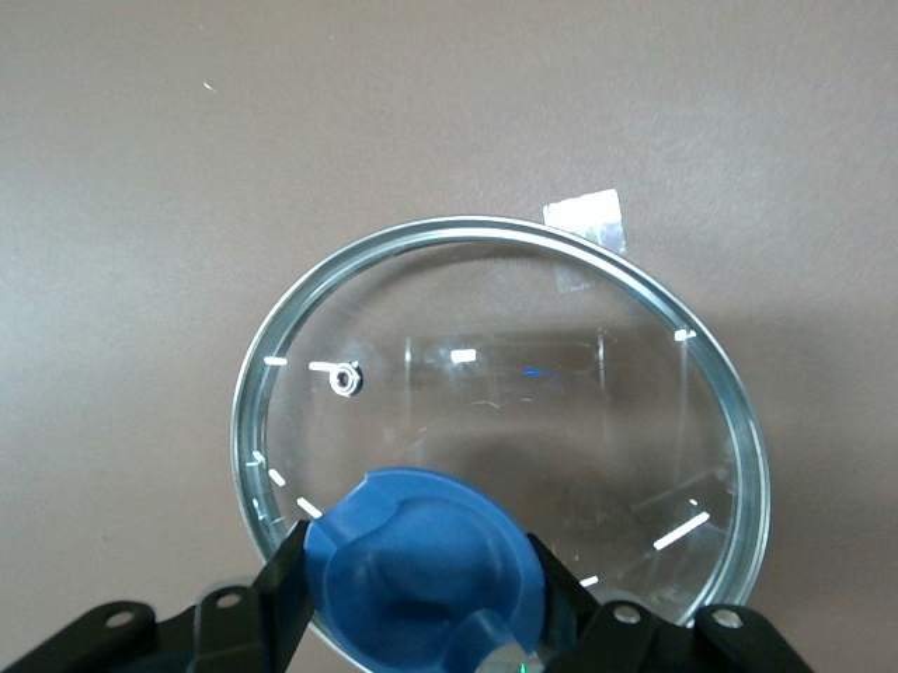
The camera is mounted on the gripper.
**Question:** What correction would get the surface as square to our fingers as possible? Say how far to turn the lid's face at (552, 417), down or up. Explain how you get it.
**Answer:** Normal (right, down, forward): x=-0.29, y=0.10, z=-0.95
Fingers: x=0.01, y=-0.08, z=1.00
Result: Turn it 1 degree up

